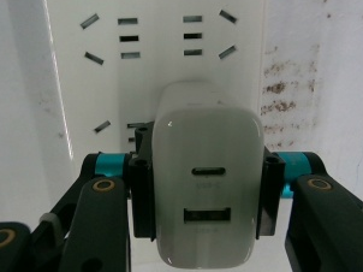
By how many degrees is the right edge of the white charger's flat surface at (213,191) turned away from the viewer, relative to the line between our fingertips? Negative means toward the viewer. 2
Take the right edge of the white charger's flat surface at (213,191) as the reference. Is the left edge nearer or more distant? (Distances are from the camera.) nearer
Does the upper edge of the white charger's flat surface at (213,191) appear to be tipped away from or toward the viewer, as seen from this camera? toward
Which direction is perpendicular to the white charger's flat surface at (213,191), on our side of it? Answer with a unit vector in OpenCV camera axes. x=0.08, y=0.30, z=-0.95
